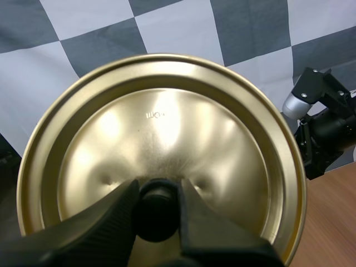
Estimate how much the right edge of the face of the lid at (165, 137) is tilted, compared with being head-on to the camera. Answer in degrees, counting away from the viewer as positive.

-3

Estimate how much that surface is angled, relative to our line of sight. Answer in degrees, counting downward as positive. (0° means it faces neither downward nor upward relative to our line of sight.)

-4

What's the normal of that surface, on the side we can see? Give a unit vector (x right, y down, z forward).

(0.01, -0.09, -1.00)

